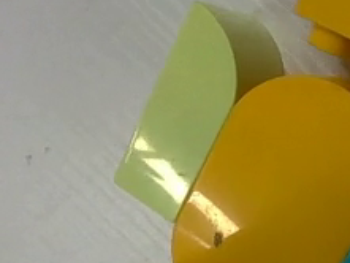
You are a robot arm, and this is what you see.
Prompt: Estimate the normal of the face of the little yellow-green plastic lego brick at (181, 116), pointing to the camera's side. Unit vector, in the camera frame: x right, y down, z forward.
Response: x=-0.47, y=0.06, z=-0.88

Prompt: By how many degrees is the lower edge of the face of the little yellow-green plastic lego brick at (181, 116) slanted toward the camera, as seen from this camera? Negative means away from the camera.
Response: -2

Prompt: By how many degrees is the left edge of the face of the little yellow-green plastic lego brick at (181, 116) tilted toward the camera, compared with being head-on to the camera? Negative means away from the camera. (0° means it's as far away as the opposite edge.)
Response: -27

